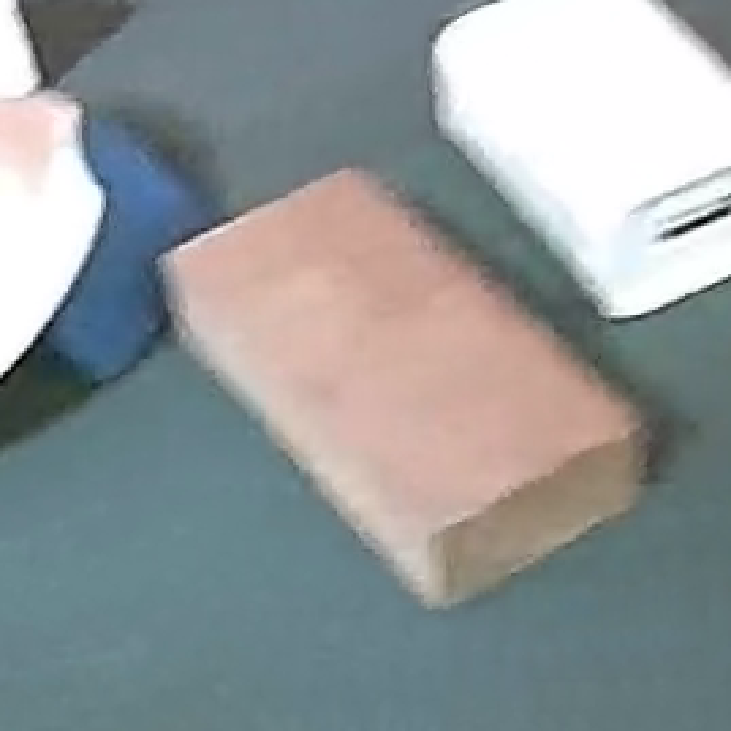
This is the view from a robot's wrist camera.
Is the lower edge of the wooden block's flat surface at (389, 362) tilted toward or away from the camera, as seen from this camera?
toward
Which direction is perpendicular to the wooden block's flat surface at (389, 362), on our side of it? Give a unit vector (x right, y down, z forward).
(-0.14, -0.70, -0.70)
